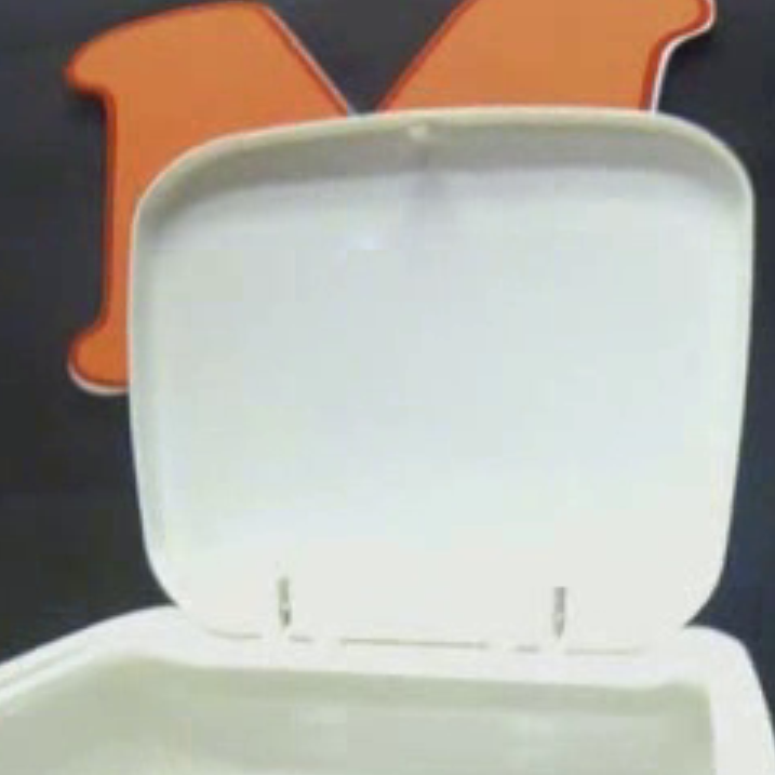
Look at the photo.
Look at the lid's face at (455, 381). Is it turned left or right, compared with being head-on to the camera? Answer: left
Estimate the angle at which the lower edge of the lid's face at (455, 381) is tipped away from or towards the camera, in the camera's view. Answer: towards by 3 degrees
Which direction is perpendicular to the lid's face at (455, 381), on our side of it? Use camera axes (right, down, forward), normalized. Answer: (-0.31, -0.03, -0.95)
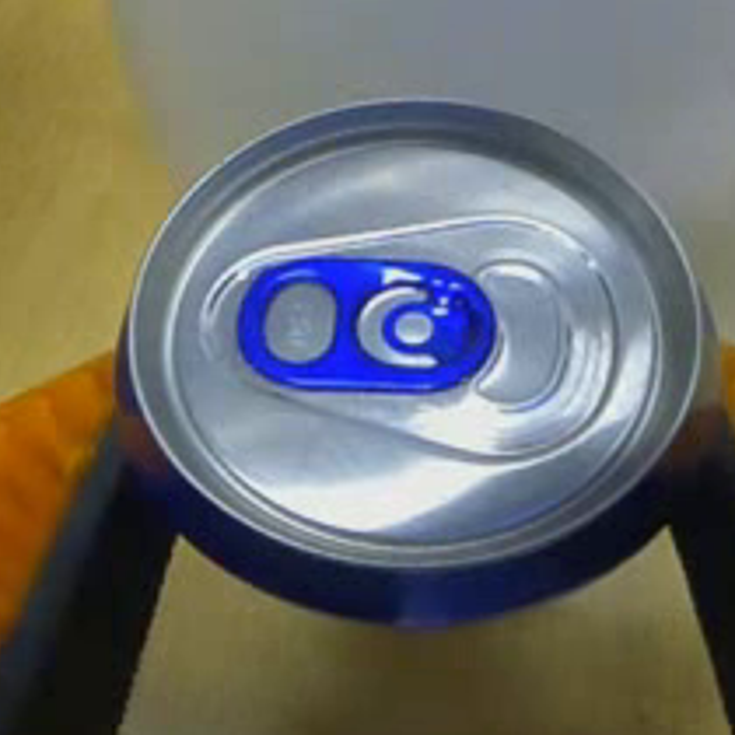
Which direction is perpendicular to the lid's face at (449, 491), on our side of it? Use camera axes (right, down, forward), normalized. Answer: (-0.01, -0.16, -0.99)
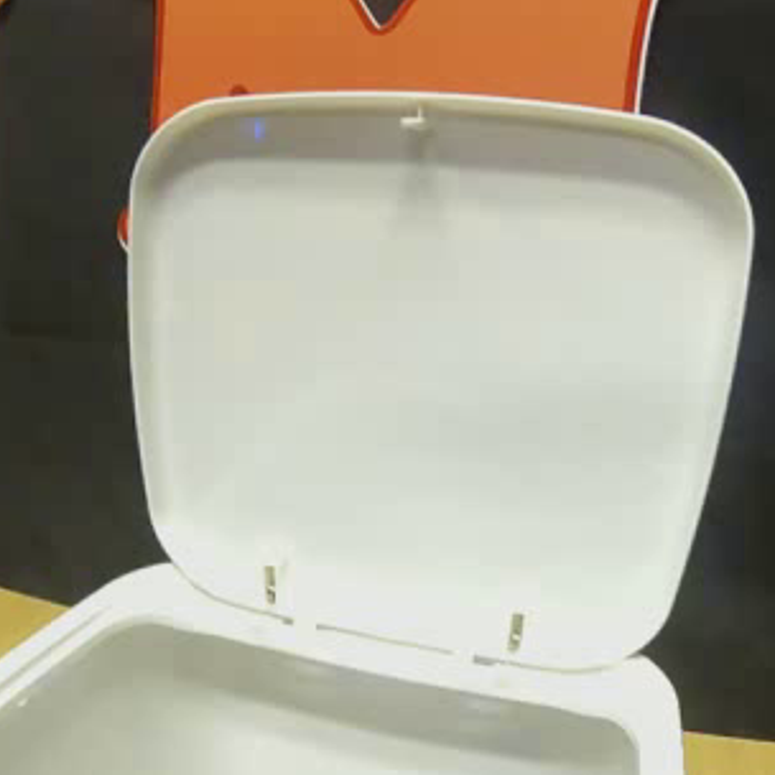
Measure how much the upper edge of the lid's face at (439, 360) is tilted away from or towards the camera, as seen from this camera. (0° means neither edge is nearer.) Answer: towards by 10 degrees
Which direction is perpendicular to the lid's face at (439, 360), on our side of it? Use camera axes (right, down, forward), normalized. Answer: (-0.33, 0.20, -0.92)
